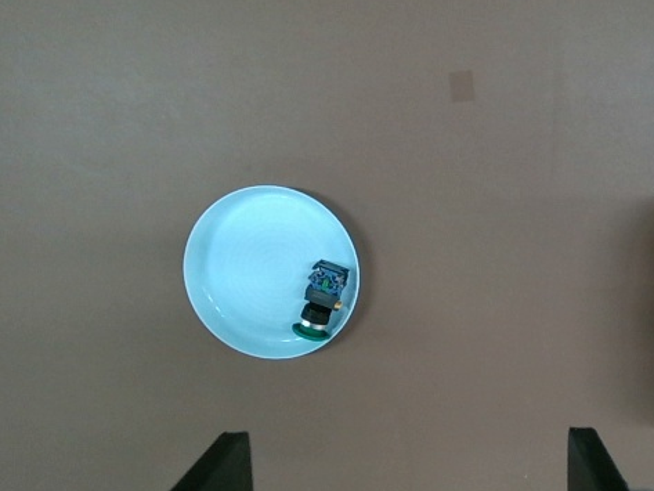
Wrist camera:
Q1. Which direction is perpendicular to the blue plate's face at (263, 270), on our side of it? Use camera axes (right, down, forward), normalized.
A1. (-0.24, 0.18, -0.95)

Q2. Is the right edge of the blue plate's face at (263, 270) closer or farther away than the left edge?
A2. closer

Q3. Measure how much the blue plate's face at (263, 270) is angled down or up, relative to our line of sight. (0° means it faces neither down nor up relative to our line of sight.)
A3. 14° down

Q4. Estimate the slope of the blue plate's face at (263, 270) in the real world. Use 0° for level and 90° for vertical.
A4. 0°

